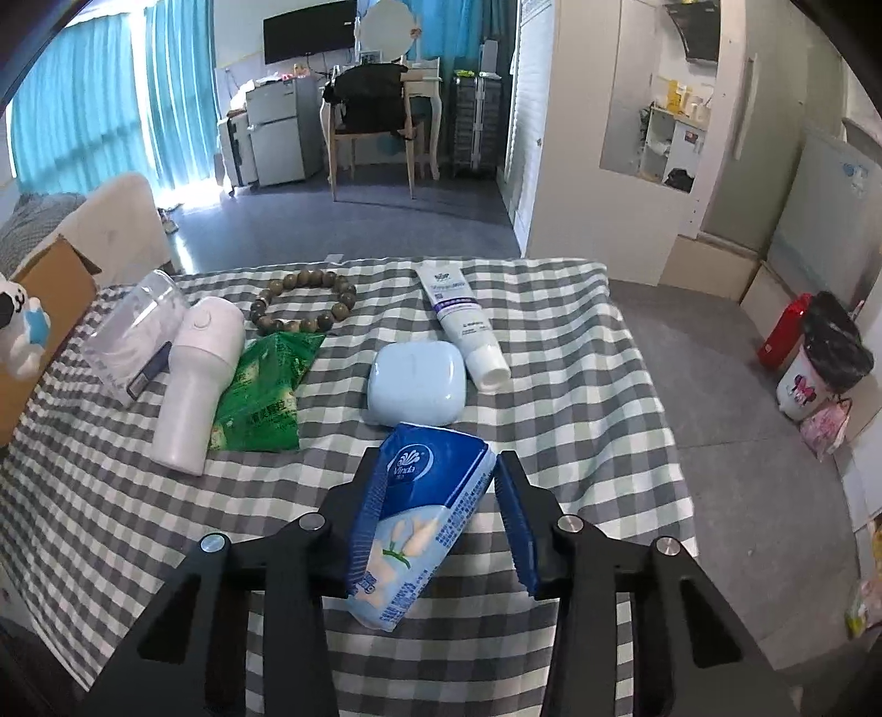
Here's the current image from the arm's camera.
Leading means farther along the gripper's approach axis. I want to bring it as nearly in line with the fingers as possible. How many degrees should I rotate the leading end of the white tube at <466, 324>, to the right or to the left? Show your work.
Ends: upper <433, 260>; lower <498, 390>
Axis, lower to upper (right, down, forward): [-0.25, -0.68, 0.69]
Fingers: [-0.01, -0.22, 0.98]
Result: turn it right by 17°

